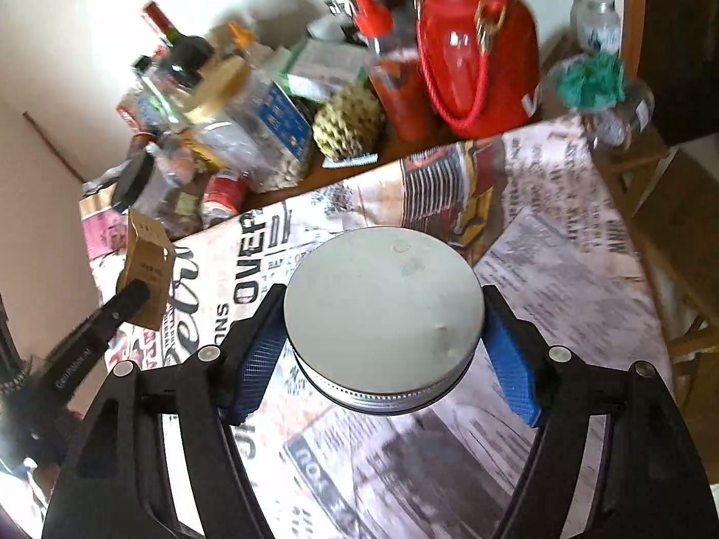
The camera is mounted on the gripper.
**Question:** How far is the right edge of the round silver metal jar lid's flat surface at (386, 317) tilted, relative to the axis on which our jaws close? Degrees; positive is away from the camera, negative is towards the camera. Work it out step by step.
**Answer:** Normal (right, down, forward): [-0.04, -0.58, -0.81]
Line between the fingertips: [1.00, 0.01, -0.06]
Result: 0

